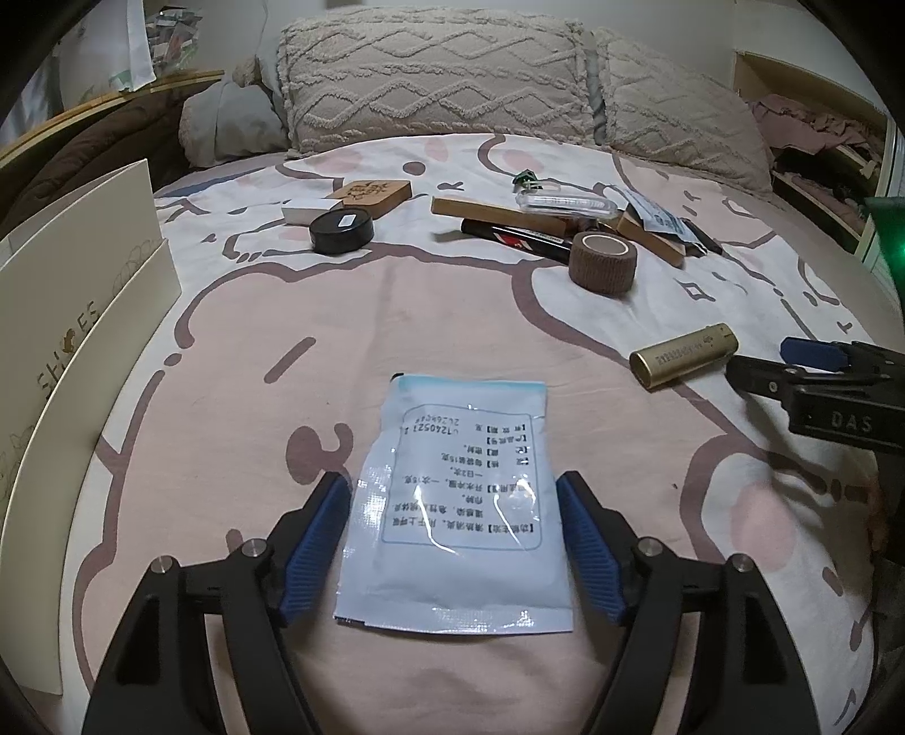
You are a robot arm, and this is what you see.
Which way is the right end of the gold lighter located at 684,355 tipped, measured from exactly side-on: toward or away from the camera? away
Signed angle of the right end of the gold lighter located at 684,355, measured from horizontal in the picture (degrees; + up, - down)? 21
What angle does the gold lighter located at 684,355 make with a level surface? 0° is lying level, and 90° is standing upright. 3 degrees
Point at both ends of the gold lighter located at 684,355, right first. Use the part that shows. 735,334 and 632,375
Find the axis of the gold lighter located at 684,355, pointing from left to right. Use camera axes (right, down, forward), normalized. x=0.95, y=-0.27, z=0.18
